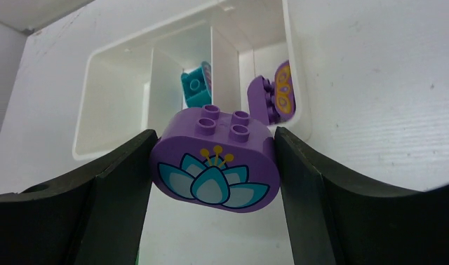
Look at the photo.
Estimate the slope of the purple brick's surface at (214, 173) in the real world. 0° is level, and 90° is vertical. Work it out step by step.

Normal (right, down, forward): x=-0.09, y=0.58, z=-0.81
Up: x=-0.49, y=-0.20, z=-0.85
Result: 52 degrees

